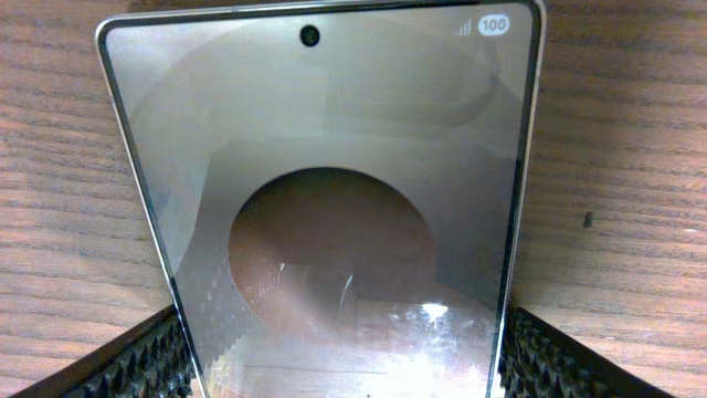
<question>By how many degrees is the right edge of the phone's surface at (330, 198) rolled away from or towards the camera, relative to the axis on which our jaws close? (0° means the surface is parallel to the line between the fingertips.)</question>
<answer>Towards by 1 deg.</answer>
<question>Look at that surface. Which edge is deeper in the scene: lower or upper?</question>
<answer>Lower.</answer>
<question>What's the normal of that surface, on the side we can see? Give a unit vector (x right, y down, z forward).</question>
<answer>(-0.04, 0.39, -0.92)</answer>
